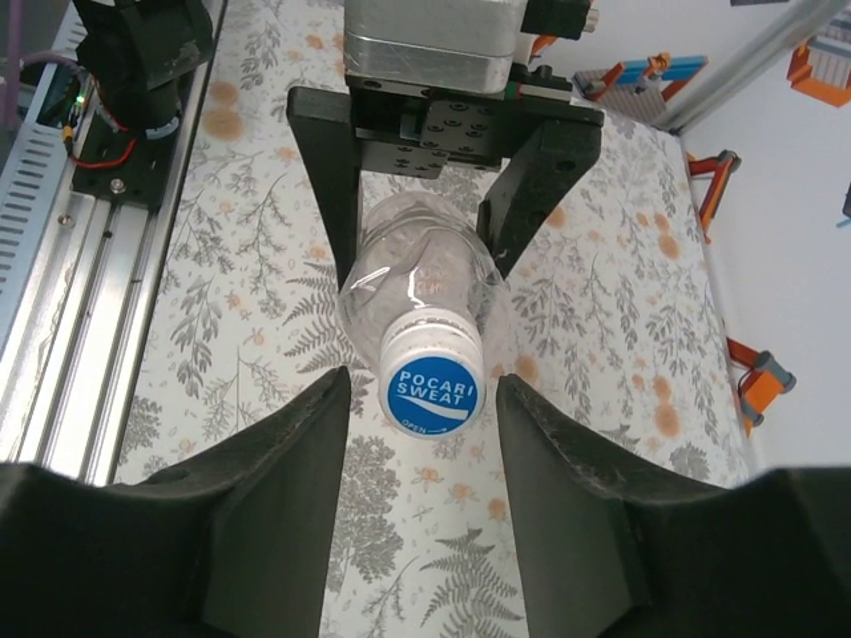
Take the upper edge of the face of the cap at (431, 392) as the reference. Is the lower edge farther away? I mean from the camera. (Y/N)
Y

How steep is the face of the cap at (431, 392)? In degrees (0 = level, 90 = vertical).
46 degrees

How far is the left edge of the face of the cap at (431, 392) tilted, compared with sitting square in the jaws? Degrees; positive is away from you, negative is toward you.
-3

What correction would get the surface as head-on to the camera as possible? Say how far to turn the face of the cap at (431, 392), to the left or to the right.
turn it left by 4 degrees

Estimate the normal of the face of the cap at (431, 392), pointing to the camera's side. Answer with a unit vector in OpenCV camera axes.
(0.04, 0.34, -0.94)

